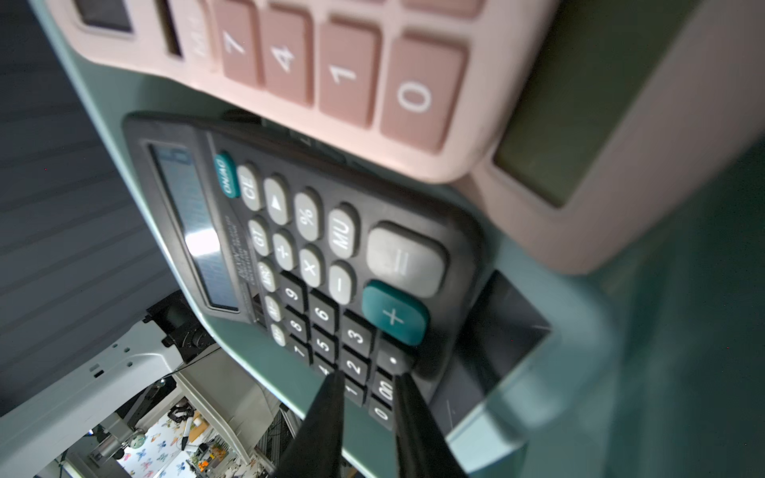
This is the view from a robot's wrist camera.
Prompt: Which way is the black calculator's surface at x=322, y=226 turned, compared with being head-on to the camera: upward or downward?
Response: down

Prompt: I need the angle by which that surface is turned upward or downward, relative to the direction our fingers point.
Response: 3 deg down

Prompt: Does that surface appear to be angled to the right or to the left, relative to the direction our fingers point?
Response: left

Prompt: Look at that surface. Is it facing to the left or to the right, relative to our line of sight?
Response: left

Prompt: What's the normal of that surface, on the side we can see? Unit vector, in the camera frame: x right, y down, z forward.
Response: [-0.45, 0.45, -0.78]

